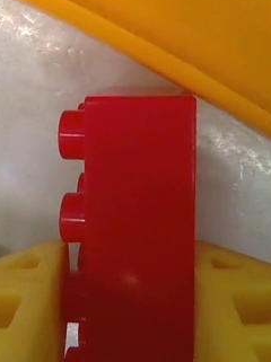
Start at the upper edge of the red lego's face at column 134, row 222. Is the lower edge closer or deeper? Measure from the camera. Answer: Deeper
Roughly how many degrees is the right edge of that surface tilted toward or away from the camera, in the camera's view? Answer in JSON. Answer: {"direction": "toward", "degrees": 4}
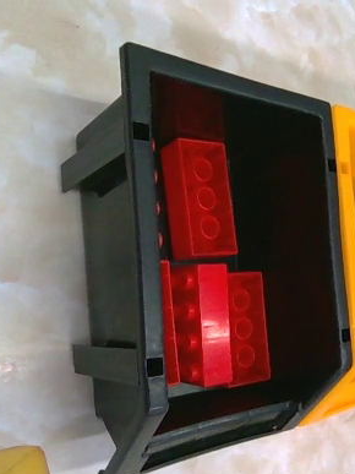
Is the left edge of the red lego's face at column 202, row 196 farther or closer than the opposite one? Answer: Closer
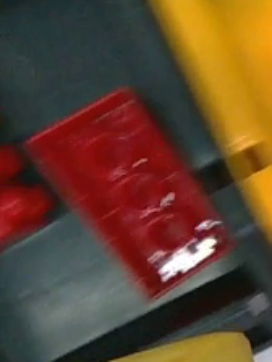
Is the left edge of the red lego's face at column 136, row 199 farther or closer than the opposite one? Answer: Farther
